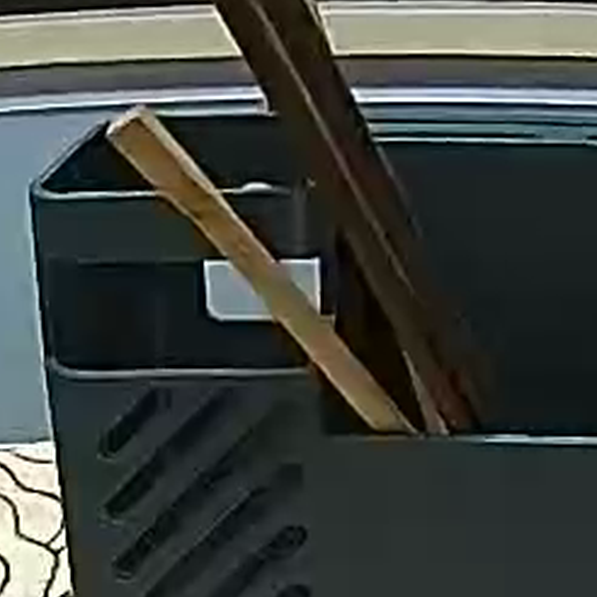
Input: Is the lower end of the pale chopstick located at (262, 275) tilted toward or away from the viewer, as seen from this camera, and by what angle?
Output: 24 deg away
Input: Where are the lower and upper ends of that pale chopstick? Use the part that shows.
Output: (401, 439) and (121, 114)
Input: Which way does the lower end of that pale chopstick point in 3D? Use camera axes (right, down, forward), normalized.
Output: [0.58, 0.70, 0.42]
